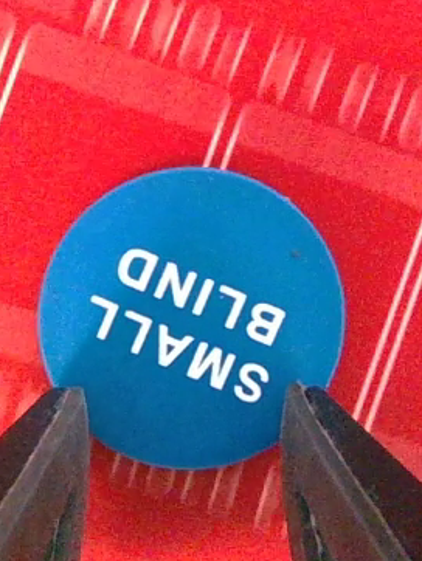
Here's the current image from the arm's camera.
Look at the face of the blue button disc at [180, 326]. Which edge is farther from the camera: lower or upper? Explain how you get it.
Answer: Normal (right, down, forward): x=0.07, y=0.12, z=-0.99
Result: Lower.
